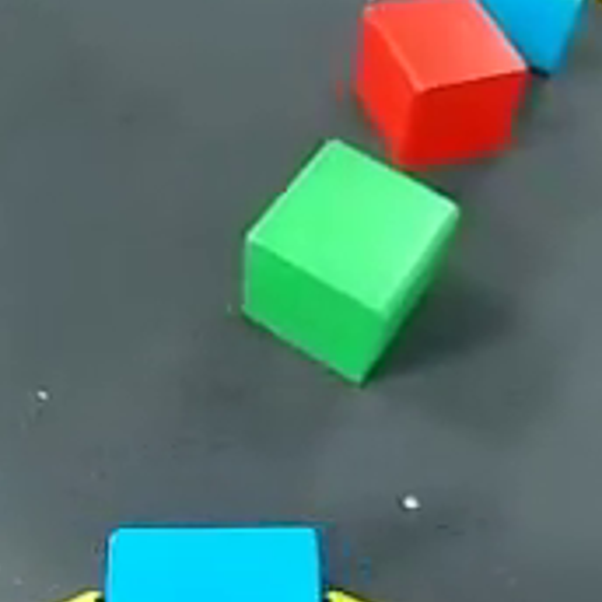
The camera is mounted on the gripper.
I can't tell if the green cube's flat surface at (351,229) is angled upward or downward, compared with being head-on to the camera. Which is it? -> Up
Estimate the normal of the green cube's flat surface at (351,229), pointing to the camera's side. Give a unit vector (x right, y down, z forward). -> (0.07, -0.48, -0.87)
